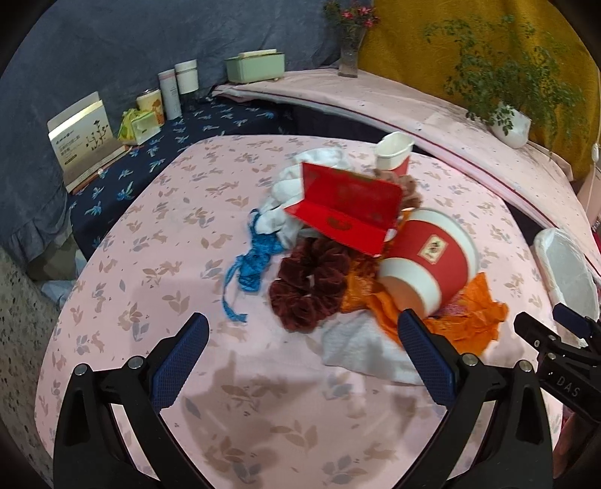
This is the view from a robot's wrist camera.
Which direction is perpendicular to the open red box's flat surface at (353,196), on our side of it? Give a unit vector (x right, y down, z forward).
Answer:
[-0.50, 0.70, -0.52]
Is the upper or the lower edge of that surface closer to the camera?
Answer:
Upper.
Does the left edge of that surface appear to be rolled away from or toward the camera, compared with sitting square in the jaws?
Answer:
Away.
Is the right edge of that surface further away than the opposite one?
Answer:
Nope.
